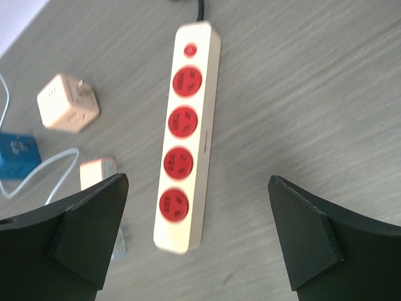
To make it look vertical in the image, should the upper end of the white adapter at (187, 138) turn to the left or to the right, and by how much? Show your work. Ends: upper (197, 20); lower (177, 253)
Result: turn it left by 5 degrees
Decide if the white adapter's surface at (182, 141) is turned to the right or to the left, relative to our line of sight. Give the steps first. Normal (right, down, forward): (-0.42, -0.09, -0.90)
Result: left
